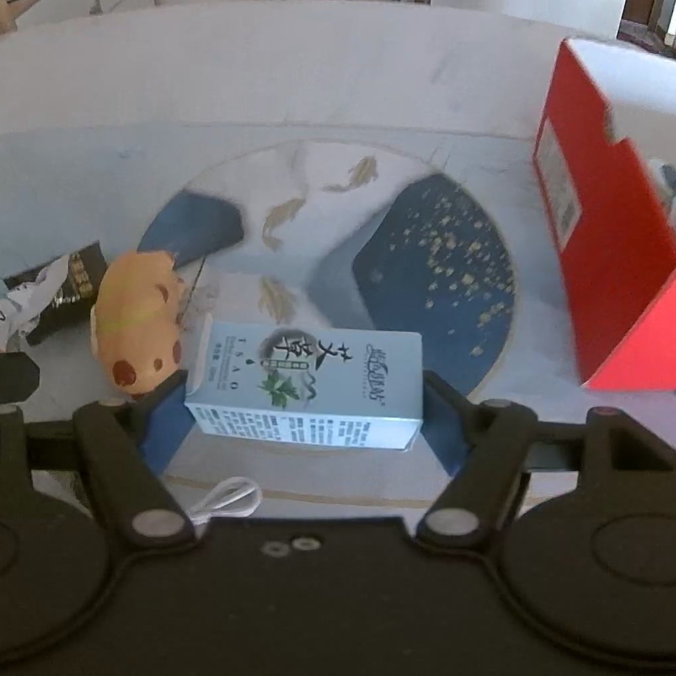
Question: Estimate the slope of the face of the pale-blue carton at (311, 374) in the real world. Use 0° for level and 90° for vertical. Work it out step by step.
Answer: Normal (right, down, forward): [0.04, -0.50, -0.86]
Up: [0.00, -0.52, -0.86]
Result: 2 degrees.

